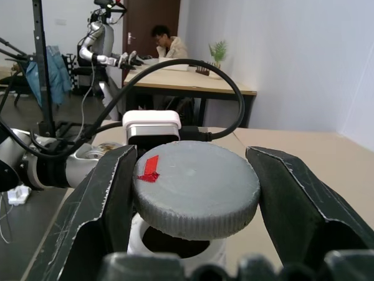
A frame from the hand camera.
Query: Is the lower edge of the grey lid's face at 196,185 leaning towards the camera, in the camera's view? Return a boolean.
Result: True
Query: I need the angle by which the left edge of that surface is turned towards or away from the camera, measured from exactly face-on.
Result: Towards the camera by 7 degrees.
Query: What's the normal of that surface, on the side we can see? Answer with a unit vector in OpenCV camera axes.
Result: [0.05, -0.87, -0.48]
